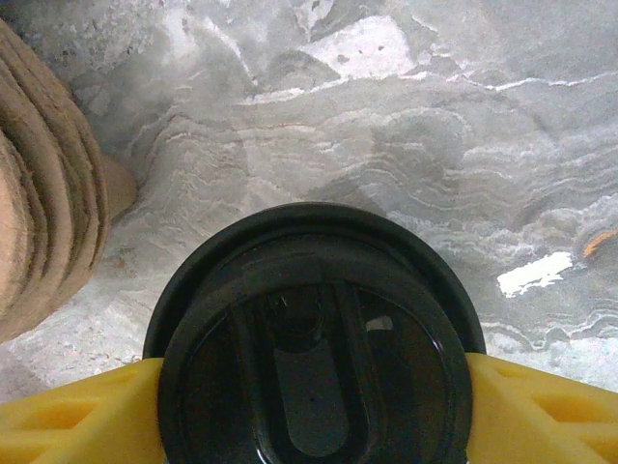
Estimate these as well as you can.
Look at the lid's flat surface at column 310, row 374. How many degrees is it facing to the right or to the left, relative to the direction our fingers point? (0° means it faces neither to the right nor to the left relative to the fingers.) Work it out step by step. Normal (right, down, forward): [0.02, 0.07, -1.00]
Fingers: [0.00, -0.43, 0.91]
Result: 2 degrees right
